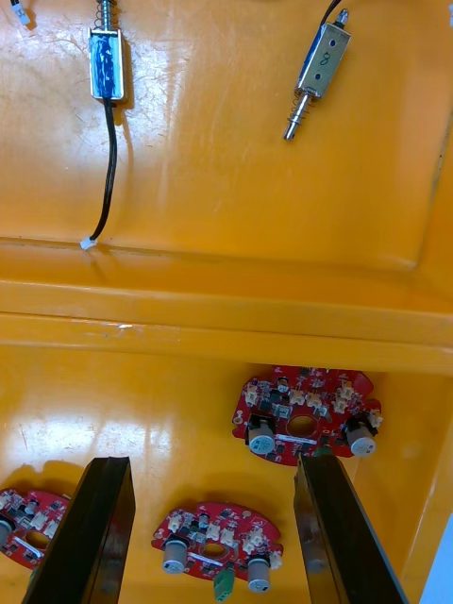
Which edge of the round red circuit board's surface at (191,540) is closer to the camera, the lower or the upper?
the upper edge
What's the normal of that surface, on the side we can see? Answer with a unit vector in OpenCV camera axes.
(-0.05, 0.45, -0.89)
